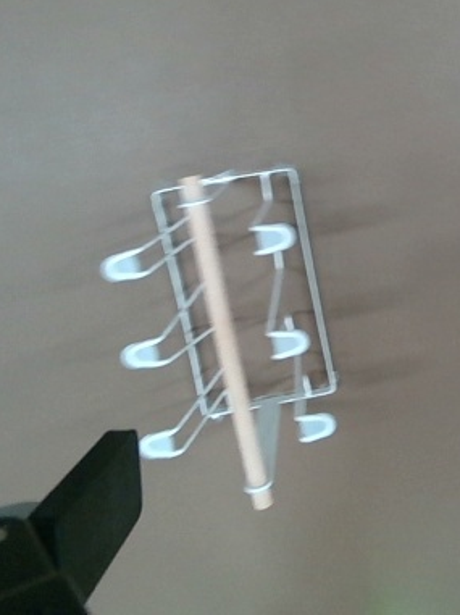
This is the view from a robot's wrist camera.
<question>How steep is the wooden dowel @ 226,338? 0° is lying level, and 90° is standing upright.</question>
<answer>0°</answer>
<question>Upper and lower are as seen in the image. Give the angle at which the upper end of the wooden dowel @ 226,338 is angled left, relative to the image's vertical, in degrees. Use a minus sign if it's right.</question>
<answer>13</answer>
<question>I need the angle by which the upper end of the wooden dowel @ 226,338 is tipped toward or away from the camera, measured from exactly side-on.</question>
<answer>18° toward the camera</answer>
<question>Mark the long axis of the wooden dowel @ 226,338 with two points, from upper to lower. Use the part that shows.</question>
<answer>190,176 and 264,509</answer>
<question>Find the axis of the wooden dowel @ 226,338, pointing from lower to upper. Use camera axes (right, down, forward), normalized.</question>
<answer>(-0.21, -0.94, -0.25)</answer>
